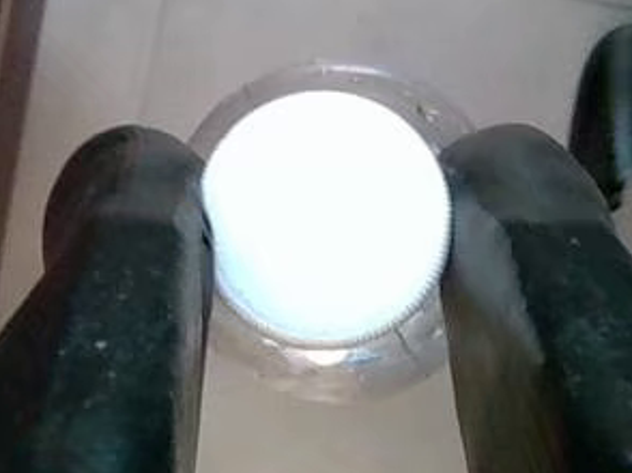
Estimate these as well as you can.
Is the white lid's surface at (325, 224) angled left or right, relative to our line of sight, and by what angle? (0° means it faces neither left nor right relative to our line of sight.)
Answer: 2 degrees right
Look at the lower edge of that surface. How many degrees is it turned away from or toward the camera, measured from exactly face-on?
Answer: 4 degrees away
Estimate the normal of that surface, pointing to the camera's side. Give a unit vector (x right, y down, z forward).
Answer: (0.03, 0.09, -1.00)
